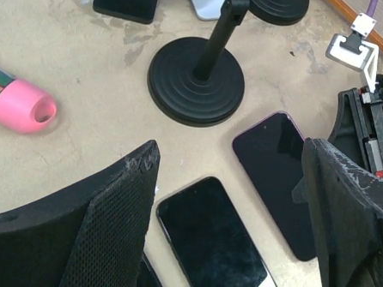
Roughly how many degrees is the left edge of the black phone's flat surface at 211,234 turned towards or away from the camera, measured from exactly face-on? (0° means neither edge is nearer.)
Towards by 16°
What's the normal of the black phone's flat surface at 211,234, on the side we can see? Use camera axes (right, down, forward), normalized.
(0.22, -0.31, -0.92)
